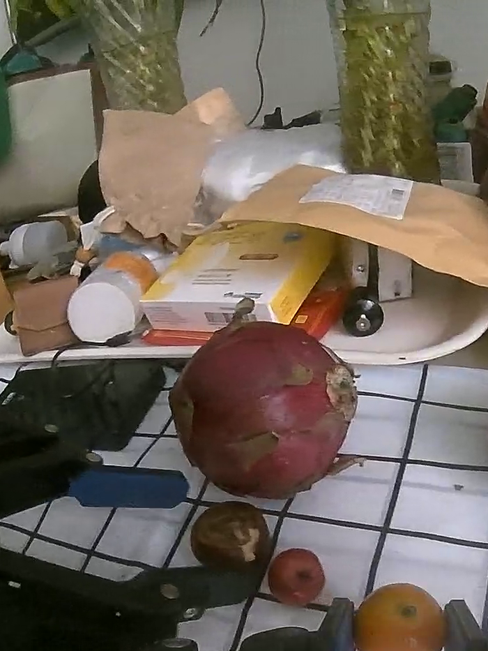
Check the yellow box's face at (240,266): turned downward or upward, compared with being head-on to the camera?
up
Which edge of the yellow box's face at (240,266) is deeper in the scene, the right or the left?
left
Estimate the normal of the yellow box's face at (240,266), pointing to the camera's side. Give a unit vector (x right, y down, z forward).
[-0.32, -0.75, -0.58]
